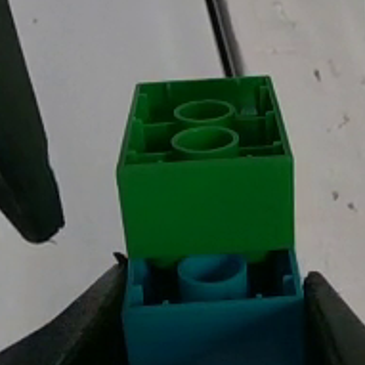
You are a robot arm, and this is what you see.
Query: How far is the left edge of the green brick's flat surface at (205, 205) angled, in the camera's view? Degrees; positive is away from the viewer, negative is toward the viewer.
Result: -1
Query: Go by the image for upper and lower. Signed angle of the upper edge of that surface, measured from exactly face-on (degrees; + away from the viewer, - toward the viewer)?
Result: -26
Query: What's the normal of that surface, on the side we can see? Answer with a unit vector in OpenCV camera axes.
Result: (-0.01, 0.40, -0.92)
